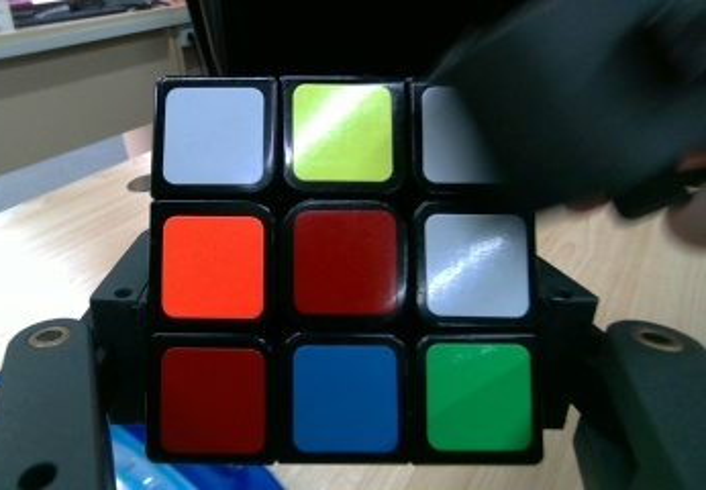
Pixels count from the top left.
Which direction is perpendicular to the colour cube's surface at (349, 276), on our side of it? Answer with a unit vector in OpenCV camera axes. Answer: [0.12, -0.07, -0.99]
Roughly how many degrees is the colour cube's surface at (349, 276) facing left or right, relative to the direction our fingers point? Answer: left by 3 deg
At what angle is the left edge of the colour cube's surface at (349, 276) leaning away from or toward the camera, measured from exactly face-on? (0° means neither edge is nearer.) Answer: toward by 7 deg
